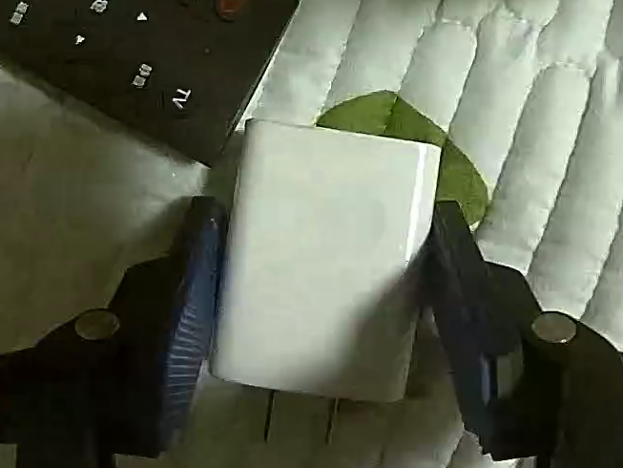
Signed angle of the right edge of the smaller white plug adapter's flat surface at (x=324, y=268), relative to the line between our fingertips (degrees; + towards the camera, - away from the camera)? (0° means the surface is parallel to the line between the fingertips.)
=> 0
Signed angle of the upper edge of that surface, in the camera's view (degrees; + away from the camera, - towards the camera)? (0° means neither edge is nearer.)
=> -8
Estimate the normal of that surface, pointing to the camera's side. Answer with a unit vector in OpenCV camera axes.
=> [-0.03, 0.08, -1.00]
